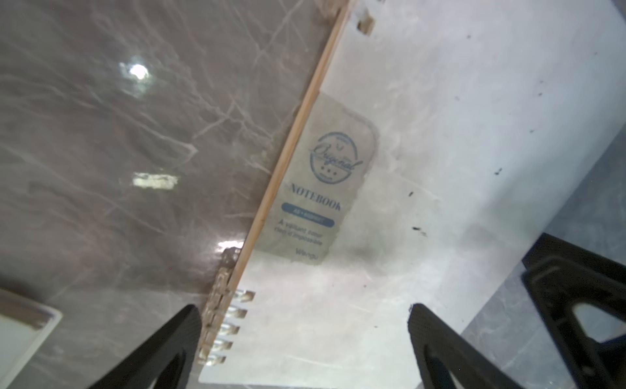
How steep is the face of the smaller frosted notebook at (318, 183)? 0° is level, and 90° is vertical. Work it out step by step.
Normal (right, down, forward): x=0.20, y=0.35, z=-0.92
Up: x=0.22, y=0.36, z=-0.91
Result: 1 deg
